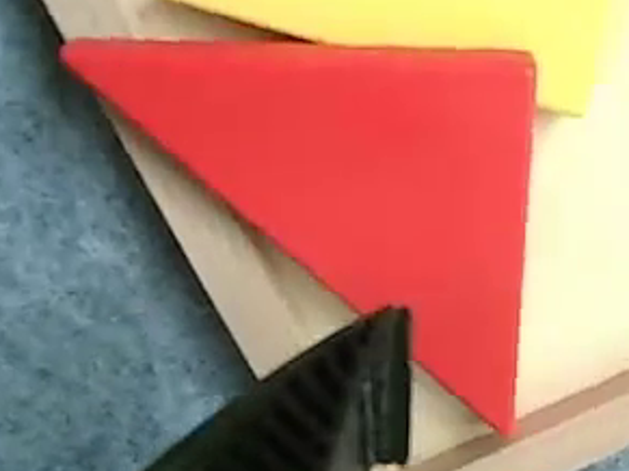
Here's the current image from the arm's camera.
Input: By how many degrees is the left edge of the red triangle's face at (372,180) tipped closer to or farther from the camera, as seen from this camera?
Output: 6 degrees farther from the camera
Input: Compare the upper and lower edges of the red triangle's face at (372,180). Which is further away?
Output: the lower edge
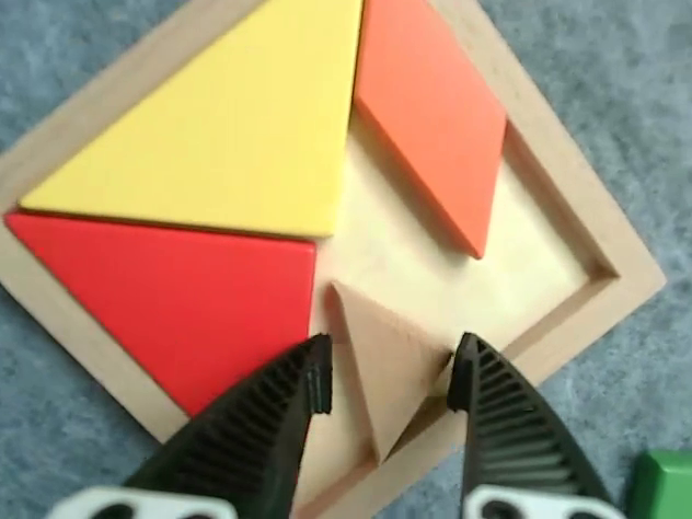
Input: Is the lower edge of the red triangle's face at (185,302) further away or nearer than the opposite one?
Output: further away
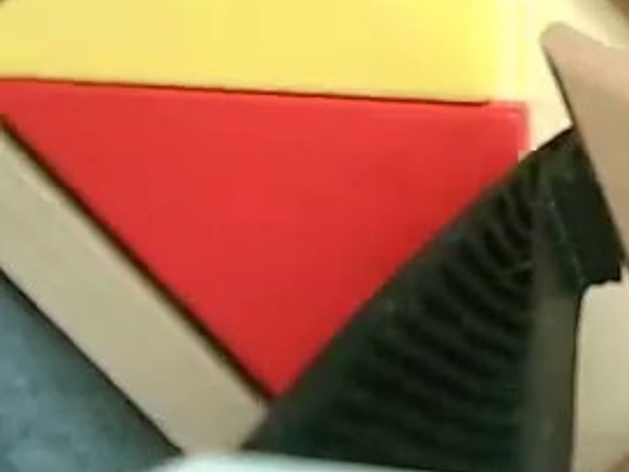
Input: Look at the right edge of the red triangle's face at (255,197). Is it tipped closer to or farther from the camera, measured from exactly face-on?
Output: closer to the camera
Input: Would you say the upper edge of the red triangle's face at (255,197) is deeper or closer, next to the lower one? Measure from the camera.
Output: closer
